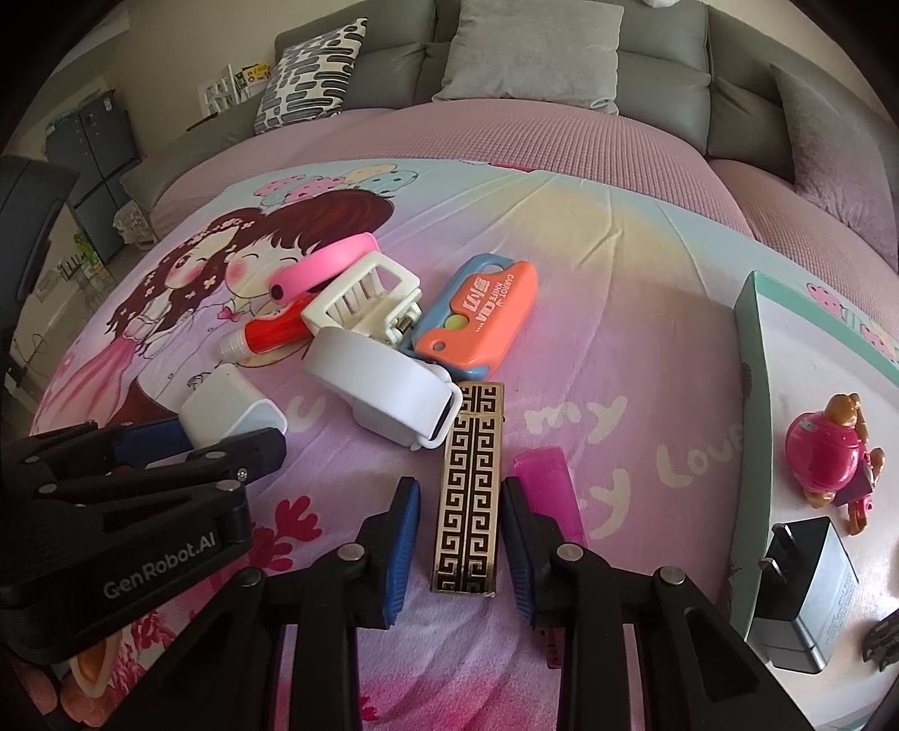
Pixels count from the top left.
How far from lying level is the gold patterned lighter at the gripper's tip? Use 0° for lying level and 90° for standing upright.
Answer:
2 degrees
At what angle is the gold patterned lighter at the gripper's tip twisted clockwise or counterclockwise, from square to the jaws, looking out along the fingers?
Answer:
CW by 9 degrees
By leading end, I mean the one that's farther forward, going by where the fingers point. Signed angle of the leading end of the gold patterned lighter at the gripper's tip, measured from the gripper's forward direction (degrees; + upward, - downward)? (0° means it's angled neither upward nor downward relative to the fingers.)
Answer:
46
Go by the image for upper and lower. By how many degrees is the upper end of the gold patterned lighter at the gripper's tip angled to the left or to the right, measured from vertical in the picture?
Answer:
right by 6 degrees
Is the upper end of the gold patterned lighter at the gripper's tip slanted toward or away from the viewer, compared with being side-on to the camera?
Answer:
away
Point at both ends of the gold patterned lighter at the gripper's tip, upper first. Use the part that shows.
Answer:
(x=481, y=381) and (x=457, y=594)
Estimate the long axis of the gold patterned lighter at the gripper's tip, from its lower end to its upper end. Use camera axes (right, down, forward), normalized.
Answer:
x=0.13, y=-0.81, z=0.57
